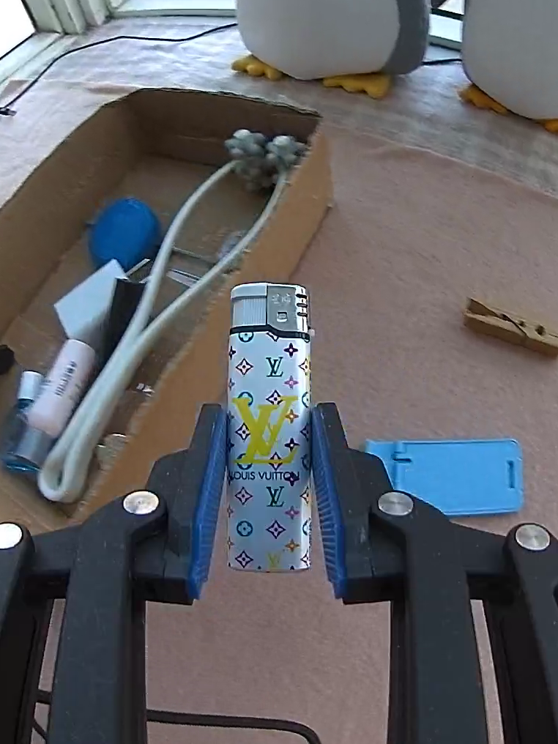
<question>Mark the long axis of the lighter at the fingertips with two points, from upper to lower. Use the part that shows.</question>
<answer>(271, 283) and (265, 572)</answer>
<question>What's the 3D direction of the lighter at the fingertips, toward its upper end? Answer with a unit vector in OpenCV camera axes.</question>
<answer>x=0.02, y=-0.99, z=0.12</answer>
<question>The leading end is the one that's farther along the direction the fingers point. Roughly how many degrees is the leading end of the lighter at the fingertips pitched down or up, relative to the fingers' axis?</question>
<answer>59 degrees up</answer>
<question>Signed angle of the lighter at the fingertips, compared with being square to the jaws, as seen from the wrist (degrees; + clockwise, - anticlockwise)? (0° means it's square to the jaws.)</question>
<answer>1</answer>
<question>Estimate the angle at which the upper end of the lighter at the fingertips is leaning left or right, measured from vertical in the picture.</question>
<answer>1 degree right</answer>
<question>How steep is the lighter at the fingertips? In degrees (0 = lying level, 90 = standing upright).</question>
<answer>16 degrees</answer>
